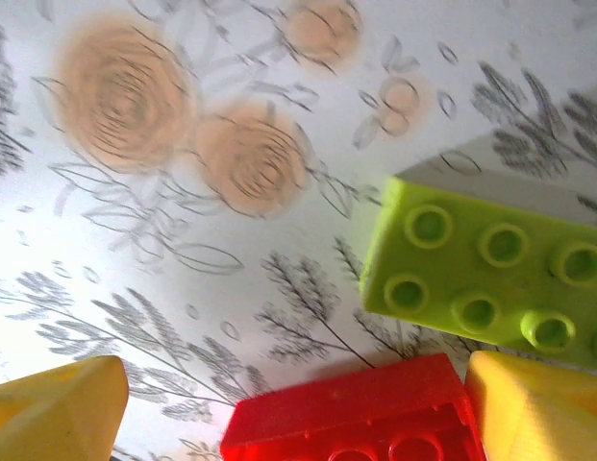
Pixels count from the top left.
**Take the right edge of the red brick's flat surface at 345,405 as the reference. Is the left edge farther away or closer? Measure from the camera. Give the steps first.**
Normal (right, down, forward): x=-0.34, y=-0.92, z=-0.21
Result: Farther away.

